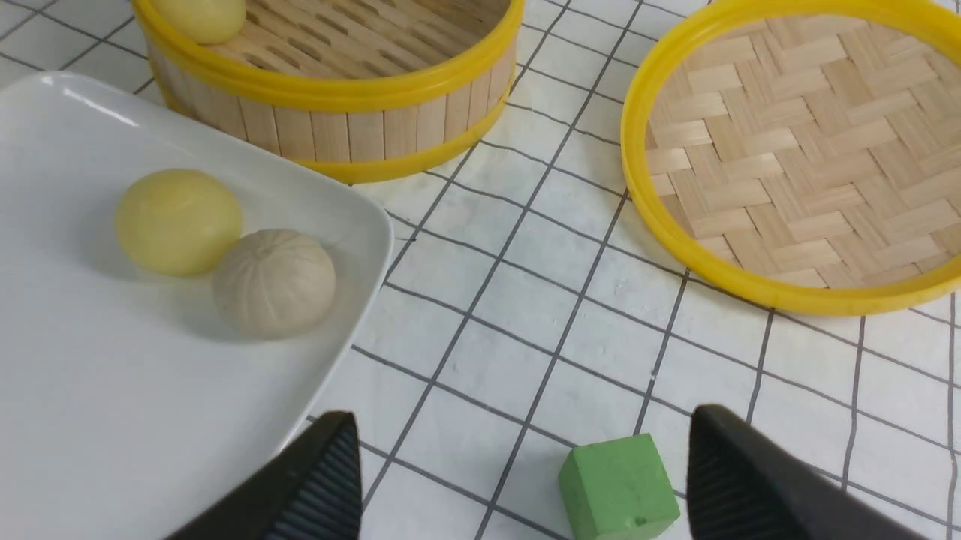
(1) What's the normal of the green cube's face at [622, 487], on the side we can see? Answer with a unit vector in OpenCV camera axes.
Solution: (0.08, -0.58, -0.81)
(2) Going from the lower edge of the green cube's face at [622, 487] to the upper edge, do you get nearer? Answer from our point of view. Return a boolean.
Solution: false
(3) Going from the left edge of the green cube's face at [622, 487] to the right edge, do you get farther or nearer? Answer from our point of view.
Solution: farther
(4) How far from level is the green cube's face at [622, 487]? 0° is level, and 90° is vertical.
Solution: 2 deg
